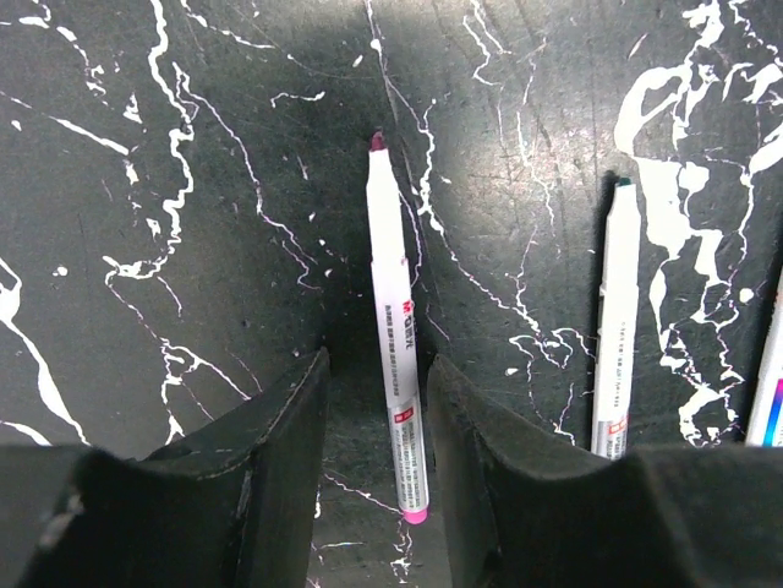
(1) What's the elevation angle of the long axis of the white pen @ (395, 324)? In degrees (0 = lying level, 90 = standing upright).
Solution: 1 degree
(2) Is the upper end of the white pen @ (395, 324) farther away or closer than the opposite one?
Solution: closer
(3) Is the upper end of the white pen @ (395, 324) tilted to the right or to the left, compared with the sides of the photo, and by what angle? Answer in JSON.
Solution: {"direction": "left", "degrees": 6}
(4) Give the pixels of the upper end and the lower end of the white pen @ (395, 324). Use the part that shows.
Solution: (375, 132) and (416, 523)
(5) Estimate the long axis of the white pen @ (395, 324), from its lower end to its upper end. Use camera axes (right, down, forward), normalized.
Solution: [-0.10, -0.90, -0.43]
